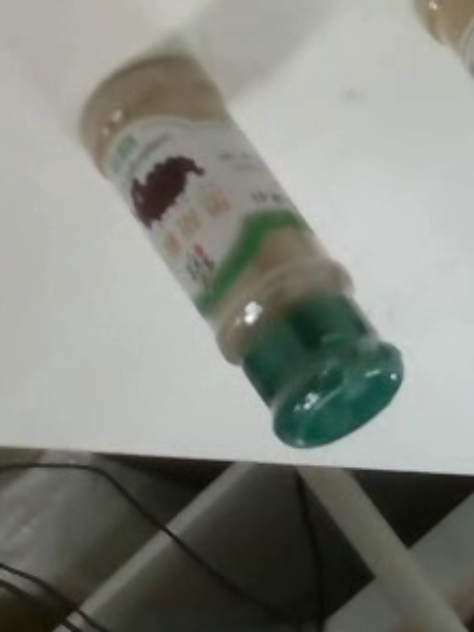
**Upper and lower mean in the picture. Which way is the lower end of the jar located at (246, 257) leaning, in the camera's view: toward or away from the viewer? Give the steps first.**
Ends: lower (360, 425); upper (119, 70)
Axis, upper to lower (right, down, forward): [0.48, 0.75, -0.46]
Result: toward the viewer

